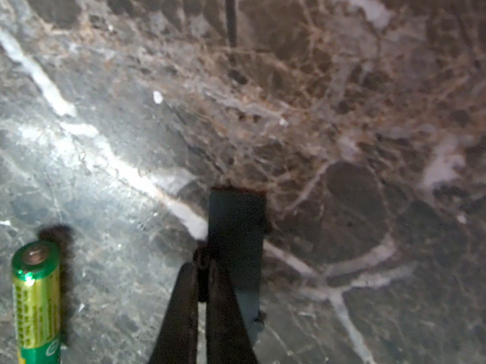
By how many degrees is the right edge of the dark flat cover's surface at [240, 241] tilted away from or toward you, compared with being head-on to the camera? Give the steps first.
Normal (right, down, forward): (0.05, 0.44, -0.90)
Result: 2 degrees away
